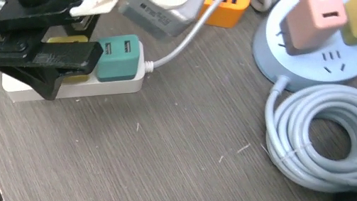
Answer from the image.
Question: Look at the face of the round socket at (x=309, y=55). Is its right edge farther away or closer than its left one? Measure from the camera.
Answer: farther away

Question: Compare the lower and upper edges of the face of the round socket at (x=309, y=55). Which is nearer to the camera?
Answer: lower

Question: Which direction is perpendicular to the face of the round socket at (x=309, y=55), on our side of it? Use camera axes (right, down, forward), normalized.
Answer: x=0.20, y=-0.37, z=-0.91

